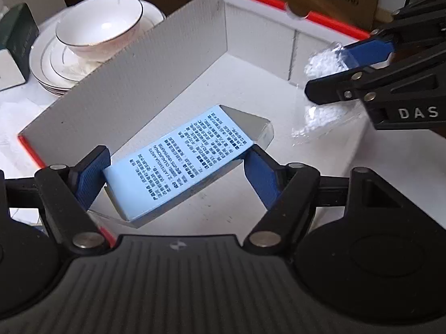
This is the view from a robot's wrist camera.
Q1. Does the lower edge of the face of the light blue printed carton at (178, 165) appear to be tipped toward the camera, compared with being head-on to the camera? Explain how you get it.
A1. Normal (right, down, forward): [0.04, -0.40, -0.92]
Result: Yes

